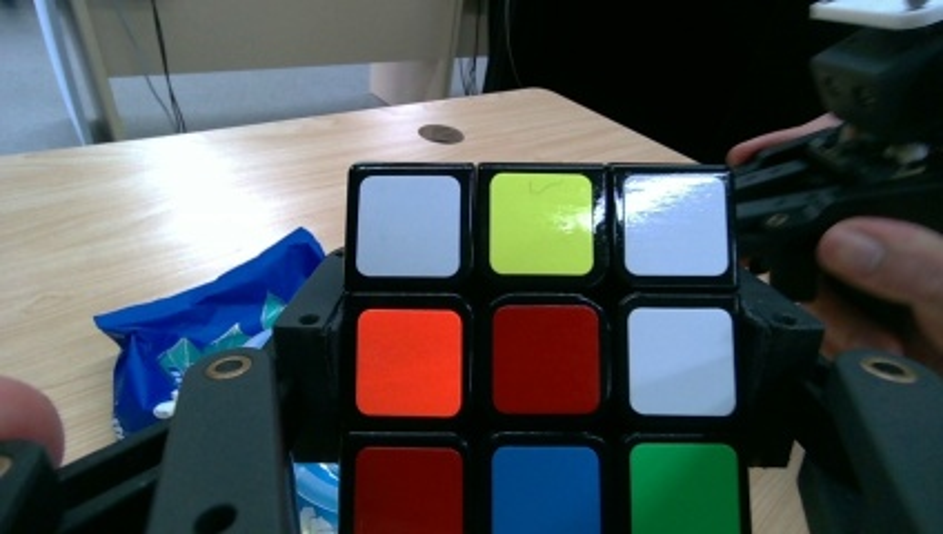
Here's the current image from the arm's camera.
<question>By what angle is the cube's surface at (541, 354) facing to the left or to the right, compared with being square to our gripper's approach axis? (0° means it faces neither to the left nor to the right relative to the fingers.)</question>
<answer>left by 2°</answer>
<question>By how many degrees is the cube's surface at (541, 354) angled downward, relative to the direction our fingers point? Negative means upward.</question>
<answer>-26</answer>
